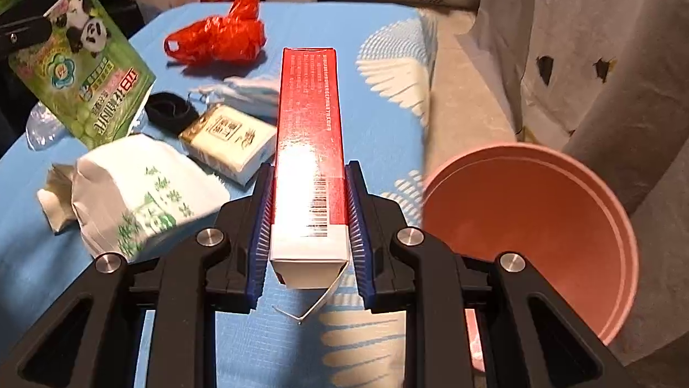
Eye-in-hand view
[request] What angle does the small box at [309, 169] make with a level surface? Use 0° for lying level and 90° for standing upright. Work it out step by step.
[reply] Ends: upper [307, 48]; lower [312, 288]
Axis, lower to upper (right, down, forward): [-0.07, -0.90, 0.42]
Up: [0.00, -0.60, -0.80]
Result: 11°
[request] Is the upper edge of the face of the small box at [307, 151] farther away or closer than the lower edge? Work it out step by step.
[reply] Normal (right, down, forward): [0.08, -0.44, -0.90]
Result: Farther away
